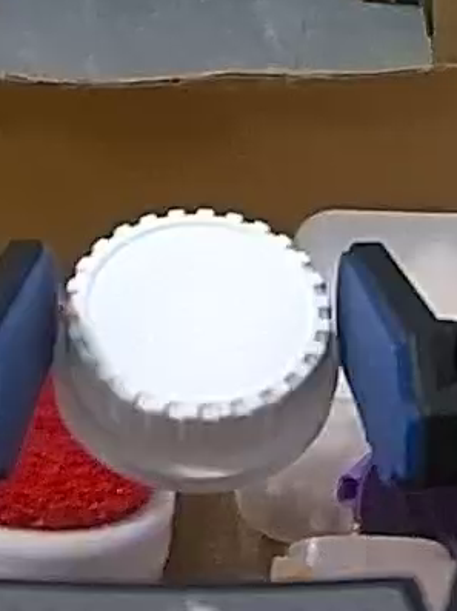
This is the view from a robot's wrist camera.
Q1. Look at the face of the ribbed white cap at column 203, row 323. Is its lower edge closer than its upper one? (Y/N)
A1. Y

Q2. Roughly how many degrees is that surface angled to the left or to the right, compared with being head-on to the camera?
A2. To the right by 2°.

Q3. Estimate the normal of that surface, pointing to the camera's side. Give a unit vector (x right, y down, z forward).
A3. [0.03, -0.67, -0.74]

